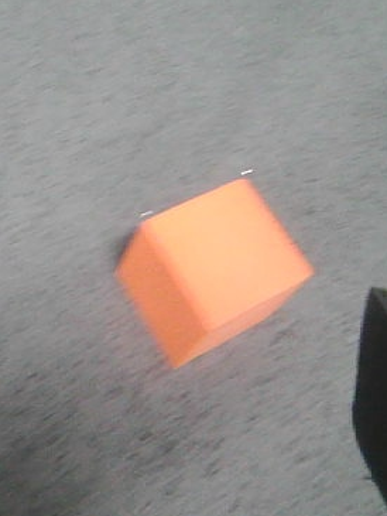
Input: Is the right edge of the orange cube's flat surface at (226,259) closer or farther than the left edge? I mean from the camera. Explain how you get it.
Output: Normal (right, down, forward): (0.29, -0.44, -0.85)
Result: farther
